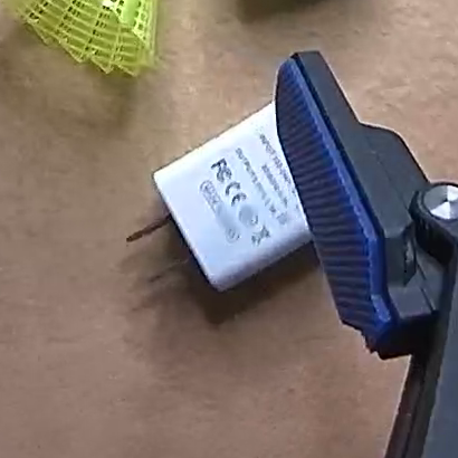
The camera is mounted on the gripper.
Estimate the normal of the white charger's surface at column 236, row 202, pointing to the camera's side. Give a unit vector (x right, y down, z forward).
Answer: (-0.18, 0.00, -0.98)
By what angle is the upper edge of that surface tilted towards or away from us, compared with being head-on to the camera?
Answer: 2° away
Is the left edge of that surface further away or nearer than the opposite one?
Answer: Further away
